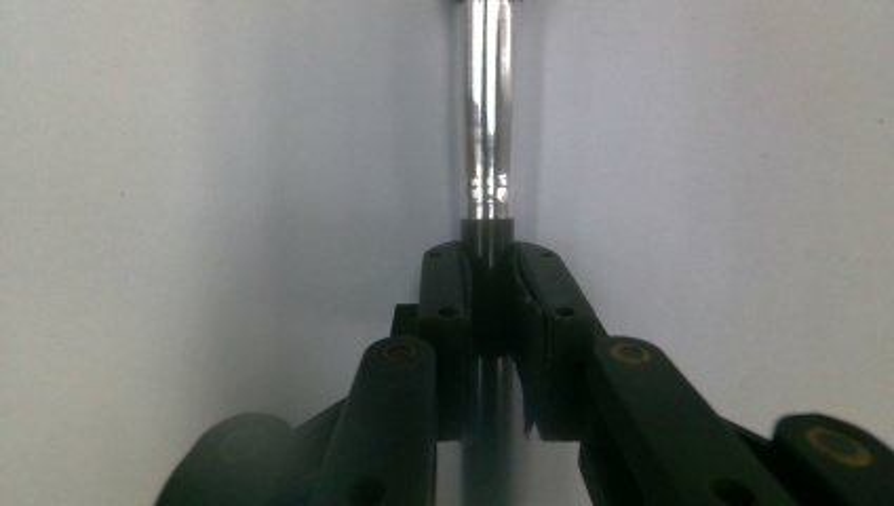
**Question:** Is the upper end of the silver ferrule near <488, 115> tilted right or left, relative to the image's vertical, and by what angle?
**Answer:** right by 1 degree

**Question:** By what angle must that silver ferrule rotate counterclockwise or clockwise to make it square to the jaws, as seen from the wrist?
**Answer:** 0 degrees

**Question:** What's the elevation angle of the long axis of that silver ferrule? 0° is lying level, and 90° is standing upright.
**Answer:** 2 degrees

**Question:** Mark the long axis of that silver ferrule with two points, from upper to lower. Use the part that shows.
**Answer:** <490, 0> and <486, 218>

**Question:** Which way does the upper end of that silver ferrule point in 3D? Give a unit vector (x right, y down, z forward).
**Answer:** [0.01, -0.99, -0.11]

